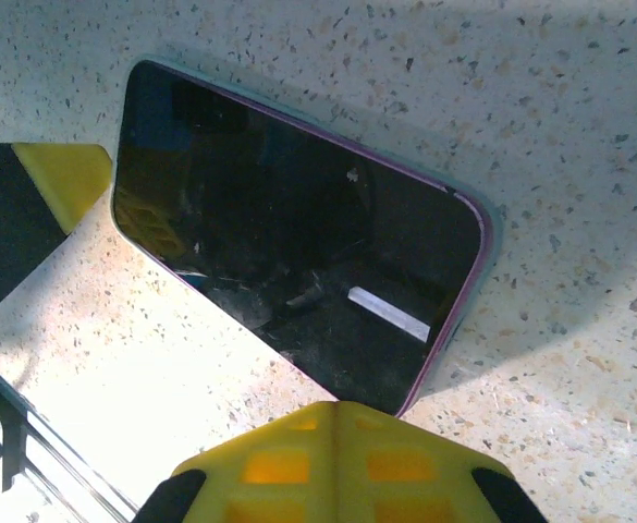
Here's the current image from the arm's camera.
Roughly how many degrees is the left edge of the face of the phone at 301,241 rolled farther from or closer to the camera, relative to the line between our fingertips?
Farther by 30 degrees.
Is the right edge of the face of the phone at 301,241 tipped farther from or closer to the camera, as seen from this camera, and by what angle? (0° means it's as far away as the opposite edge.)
Closer by 35 degrees.
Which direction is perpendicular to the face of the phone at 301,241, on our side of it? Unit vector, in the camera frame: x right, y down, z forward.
[-0.53, 0.14, -0.83]
